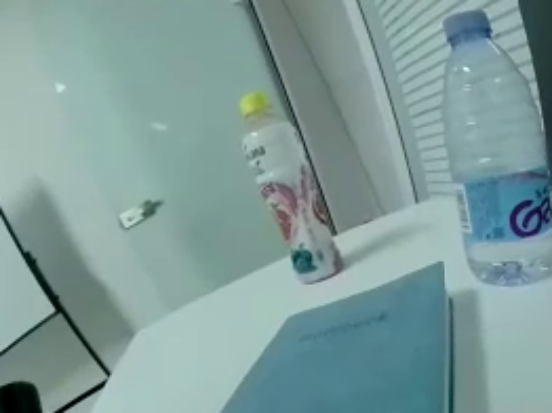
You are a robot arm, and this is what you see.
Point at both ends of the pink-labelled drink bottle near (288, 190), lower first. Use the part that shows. (323, 280) and (250, 93)
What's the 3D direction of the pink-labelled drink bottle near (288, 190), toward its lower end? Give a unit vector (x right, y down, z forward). (0.38, 0.92, 0.05)
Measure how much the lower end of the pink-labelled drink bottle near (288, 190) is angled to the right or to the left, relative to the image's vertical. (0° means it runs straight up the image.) right by 21 degrees
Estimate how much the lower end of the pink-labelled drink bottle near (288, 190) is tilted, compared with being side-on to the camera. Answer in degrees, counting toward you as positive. -1
